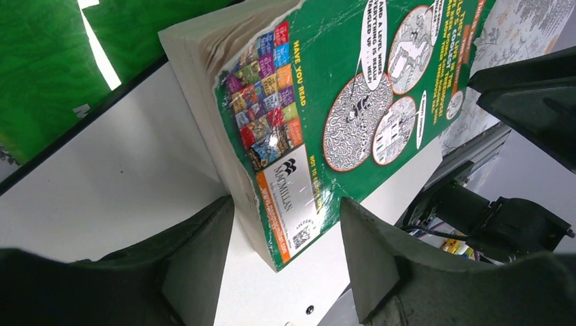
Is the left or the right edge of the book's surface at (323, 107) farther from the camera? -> The right edge.
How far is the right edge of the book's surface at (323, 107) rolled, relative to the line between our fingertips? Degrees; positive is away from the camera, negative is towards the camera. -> 40
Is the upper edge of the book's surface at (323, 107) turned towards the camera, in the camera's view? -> Yes.
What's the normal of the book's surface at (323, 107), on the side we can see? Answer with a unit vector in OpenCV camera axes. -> [0.64, 0.41, -0.65]
